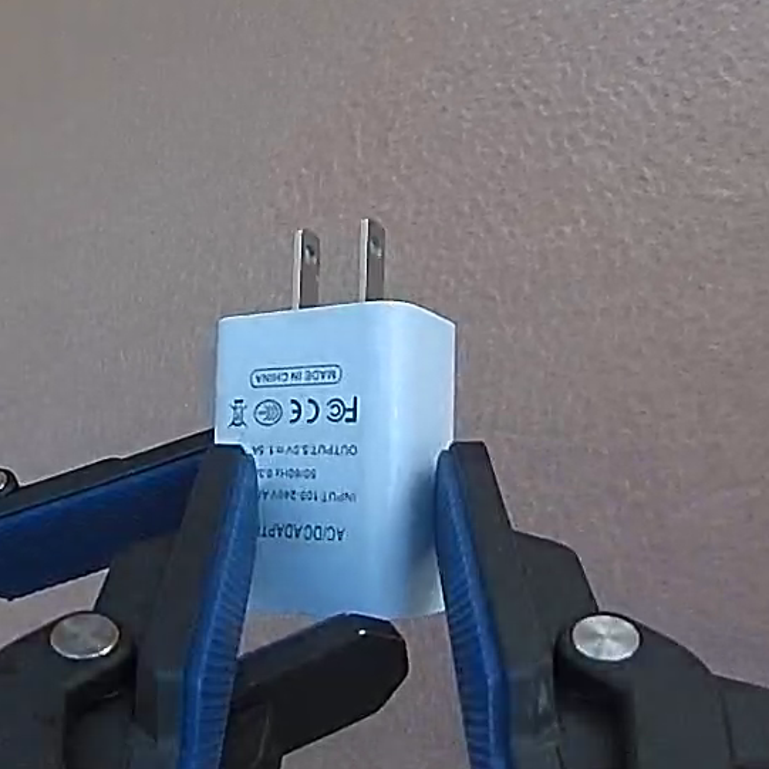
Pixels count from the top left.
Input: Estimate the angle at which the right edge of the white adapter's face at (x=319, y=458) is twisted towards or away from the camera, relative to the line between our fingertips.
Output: towards the camera by 28°
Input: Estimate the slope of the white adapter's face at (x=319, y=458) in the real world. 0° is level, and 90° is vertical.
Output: 8°
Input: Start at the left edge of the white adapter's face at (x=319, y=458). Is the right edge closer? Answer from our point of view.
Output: yes
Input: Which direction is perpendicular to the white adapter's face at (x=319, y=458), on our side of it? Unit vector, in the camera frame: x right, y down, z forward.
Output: [-0.43, -0.07, -0.90]
